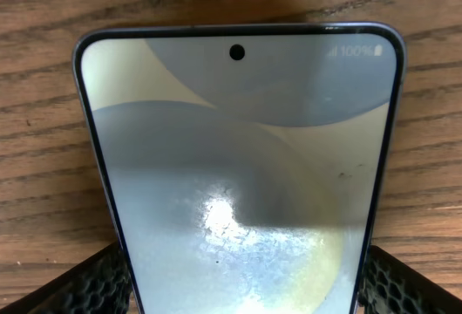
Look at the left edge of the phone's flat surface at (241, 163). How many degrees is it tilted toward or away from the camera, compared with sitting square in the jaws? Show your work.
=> Normal (right, down, forward): x=-0.05, y=0.41, z=-0.91
Line between the fingertips: x=1.00, y=0.01, z=-0.07
Result: toward by 1 degree
